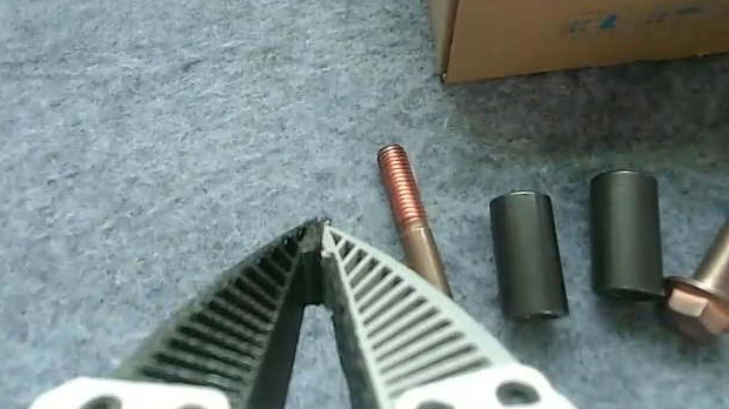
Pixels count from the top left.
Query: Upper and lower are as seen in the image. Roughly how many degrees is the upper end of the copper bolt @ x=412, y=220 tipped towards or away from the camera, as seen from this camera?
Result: 19 degrees away
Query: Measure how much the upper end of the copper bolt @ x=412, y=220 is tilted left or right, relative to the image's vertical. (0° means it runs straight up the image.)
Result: 19 degrees left
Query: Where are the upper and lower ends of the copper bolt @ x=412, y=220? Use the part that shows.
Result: x=386, y=146 and x=439, y=299
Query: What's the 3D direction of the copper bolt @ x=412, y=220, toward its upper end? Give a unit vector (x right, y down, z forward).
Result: (-0.27, -0.89, 0.38)
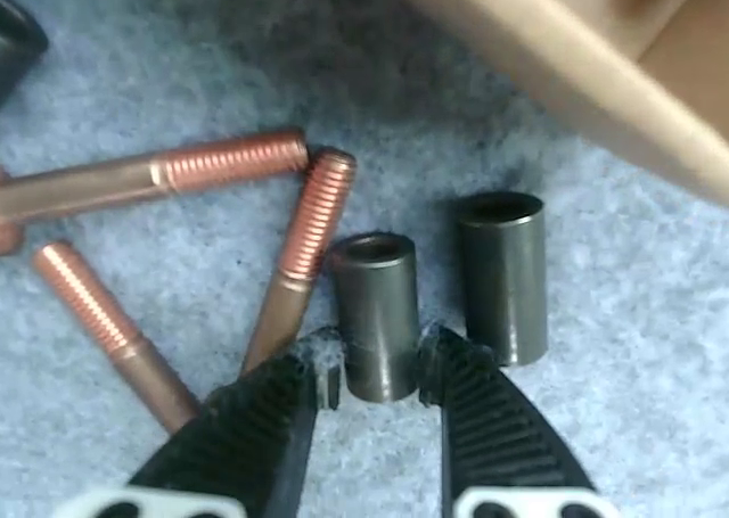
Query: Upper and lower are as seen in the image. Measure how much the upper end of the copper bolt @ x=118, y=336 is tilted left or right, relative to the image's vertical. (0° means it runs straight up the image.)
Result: 38 degrees left
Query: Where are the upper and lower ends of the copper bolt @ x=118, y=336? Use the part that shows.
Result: x=46, y=245 and x=187, y=422
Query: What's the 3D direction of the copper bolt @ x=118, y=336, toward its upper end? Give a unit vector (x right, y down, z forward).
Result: (-0.50, -0.82, -0.26)
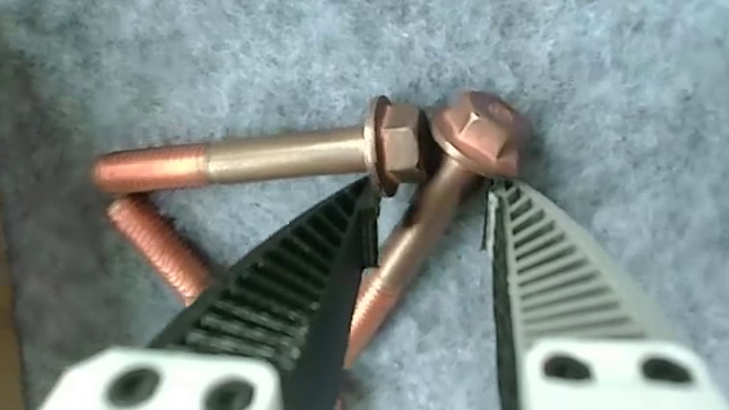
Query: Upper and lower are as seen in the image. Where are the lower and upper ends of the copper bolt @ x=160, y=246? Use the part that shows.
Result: x=202, y=293 and x=117, y=198
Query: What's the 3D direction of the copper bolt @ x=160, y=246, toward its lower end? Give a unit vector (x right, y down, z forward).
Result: (0.66, 0.74, 0.11)
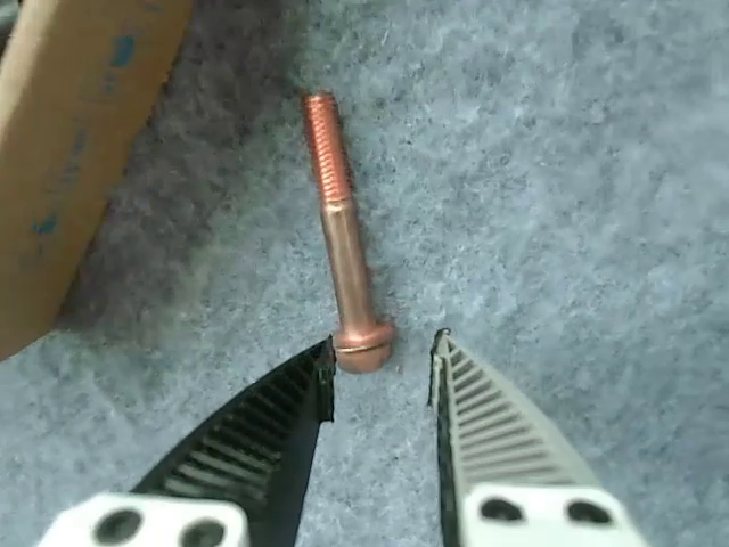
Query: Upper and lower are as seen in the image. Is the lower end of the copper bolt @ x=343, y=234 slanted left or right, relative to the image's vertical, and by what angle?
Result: 10 degrees right
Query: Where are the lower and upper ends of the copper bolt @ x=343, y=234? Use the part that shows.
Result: x=368, y=371 and x=316, y=91
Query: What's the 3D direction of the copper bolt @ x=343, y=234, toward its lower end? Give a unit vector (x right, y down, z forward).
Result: (0.17, 0.97, 0.18)
